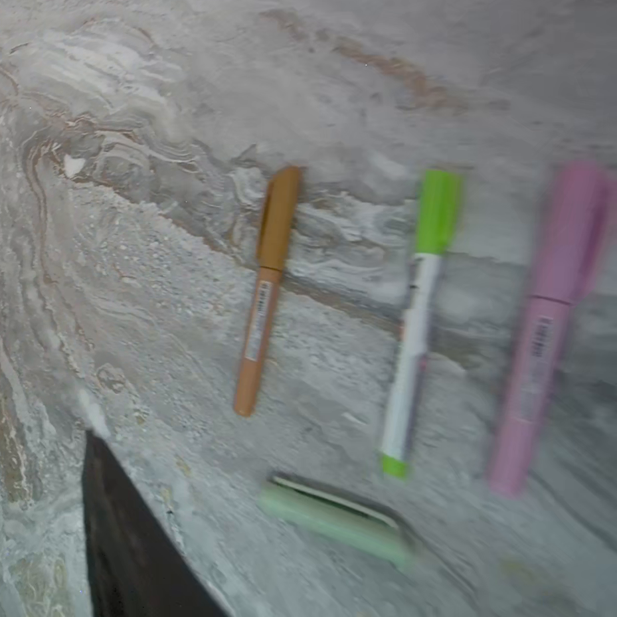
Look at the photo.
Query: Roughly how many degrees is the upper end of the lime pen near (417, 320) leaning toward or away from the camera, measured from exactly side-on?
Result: Away by 5°
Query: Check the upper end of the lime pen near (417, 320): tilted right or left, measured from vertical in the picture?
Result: Right
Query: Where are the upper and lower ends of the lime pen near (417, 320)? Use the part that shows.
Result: (446, 170) and (387, 473)
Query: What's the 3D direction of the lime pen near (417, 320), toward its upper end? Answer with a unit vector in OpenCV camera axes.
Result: (0.23, -0.97, 0.06)
